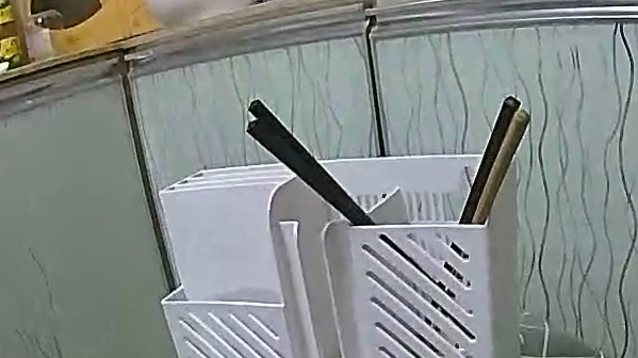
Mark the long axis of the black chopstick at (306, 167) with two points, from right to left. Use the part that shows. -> (368, 227) and (245, 108)
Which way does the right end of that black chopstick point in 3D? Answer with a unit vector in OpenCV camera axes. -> [0.67, 0.65, 0.37]
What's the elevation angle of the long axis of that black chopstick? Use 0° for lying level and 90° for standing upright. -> 54°
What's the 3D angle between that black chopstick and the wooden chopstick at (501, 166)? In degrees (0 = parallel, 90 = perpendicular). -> 48°
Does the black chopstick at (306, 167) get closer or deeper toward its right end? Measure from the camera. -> deeper
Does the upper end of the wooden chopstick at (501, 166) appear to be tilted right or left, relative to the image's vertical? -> right
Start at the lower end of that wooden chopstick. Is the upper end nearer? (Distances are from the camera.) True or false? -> true
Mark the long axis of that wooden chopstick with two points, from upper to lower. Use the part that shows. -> (525, 109) and (477, 224)
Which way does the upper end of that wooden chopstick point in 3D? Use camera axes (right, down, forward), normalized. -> [0.05, -0.66, -0.75]
